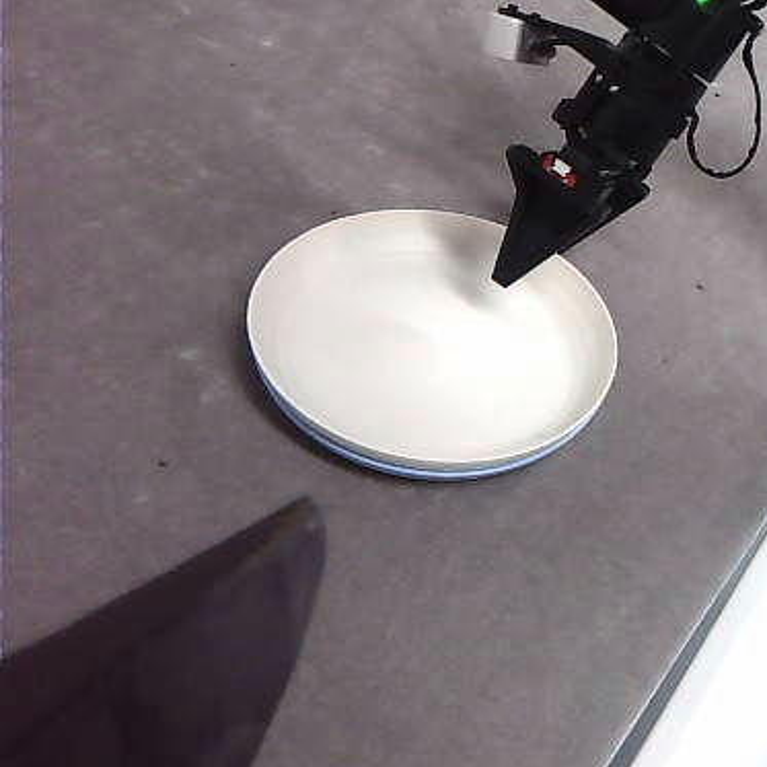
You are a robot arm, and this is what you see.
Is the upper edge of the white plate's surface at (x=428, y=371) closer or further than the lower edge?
further

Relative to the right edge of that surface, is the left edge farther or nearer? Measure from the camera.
nearer

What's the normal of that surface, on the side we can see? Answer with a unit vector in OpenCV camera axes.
x=0.09, y=-0.62, z=-0.78

